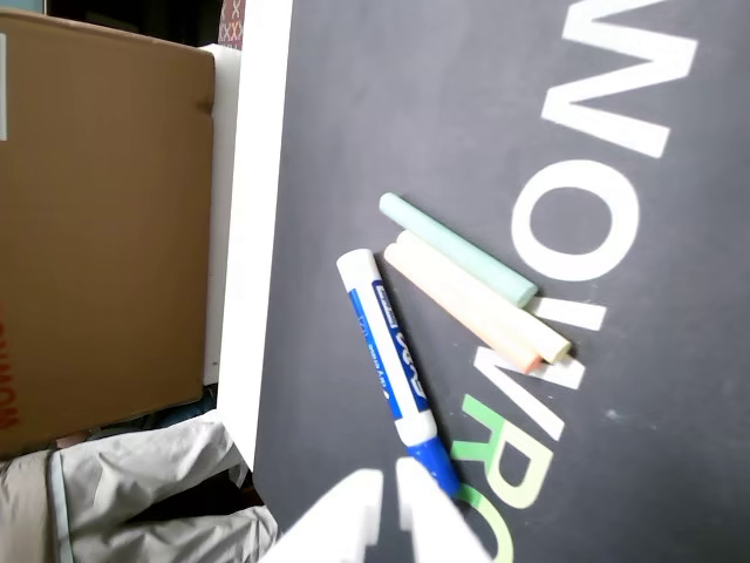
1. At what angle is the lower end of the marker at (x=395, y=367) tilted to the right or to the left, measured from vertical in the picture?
21° to the right
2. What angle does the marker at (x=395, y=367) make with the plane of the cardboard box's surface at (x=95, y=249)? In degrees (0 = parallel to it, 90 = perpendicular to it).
45°
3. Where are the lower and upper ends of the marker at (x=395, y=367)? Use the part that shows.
(x=448, y=501) and (x=350, y=251)
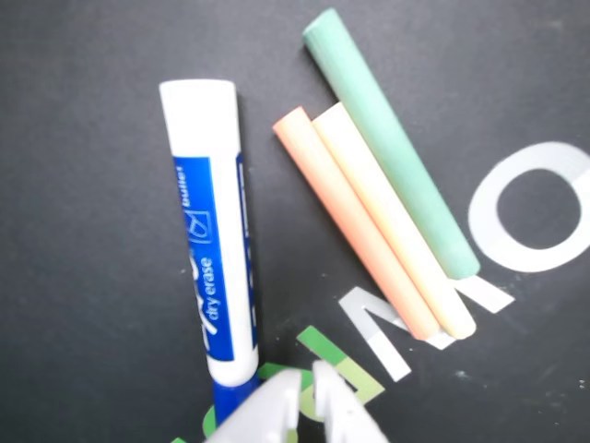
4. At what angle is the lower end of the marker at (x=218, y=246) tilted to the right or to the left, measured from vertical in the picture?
8° to the right
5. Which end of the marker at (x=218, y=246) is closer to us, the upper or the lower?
The upper end
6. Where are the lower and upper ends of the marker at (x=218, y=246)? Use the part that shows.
(x=241, y=417) and (x=194, y=80)
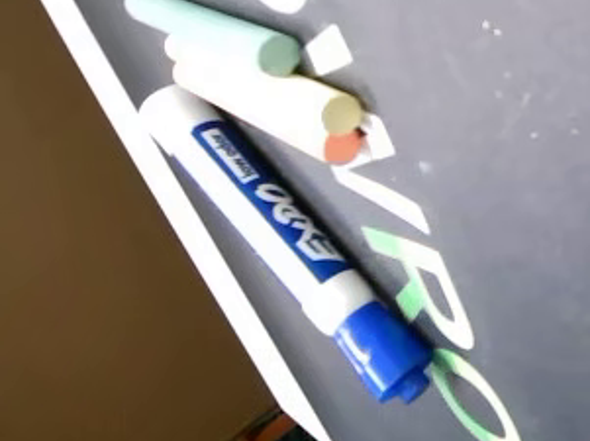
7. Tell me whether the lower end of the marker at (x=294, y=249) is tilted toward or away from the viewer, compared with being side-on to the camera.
Toward the viewer
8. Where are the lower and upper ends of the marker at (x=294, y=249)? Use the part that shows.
(x=418, y=394) and (x=159, y=90)
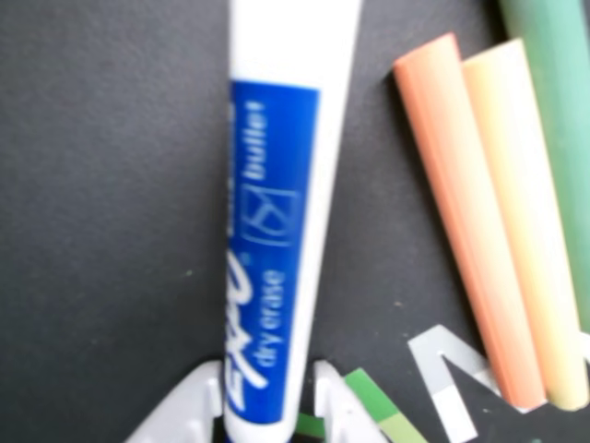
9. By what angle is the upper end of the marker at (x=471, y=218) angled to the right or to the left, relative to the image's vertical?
16° to the left
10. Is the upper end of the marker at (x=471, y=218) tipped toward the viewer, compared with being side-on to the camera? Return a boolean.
True
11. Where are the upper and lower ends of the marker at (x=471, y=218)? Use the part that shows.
(x=420, y=47) and (x=525, y=408)
